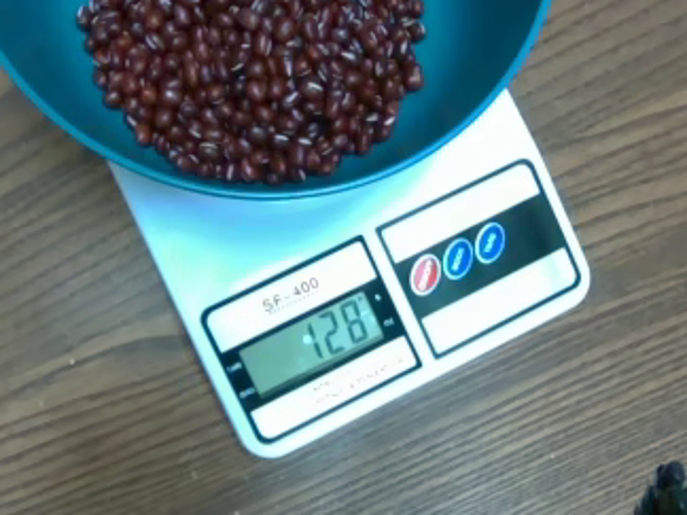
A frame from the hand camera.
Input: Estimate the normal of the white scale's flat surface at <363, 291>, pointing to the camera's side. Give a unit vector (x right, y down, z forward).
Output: [0.17, -0.02, -0.99]
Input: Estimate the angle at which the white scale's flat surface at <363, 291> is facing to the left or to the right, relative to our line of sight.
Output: 12° to the right
